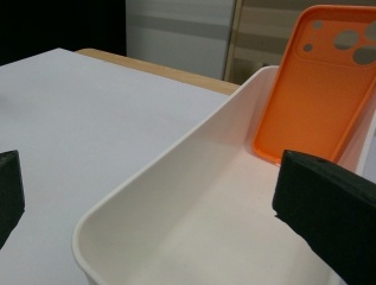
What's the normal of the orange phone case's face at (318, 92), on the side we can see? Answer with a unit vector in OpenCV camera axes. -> [-0.50, 0.23, -0.84]
